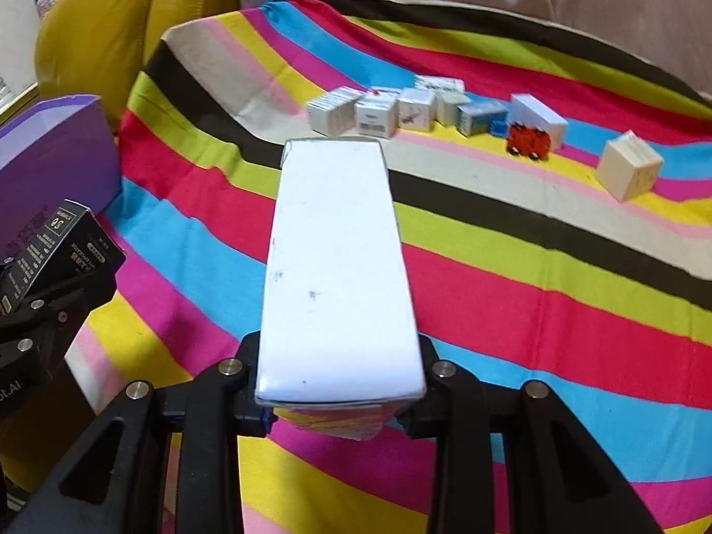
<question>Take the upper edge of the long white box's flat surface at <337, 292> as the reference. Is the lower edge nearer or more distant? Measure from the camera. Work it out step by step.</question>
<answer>Normal (right, down, forward): [0.08, -0.48, -0.87]
Result: Nearer</answer>
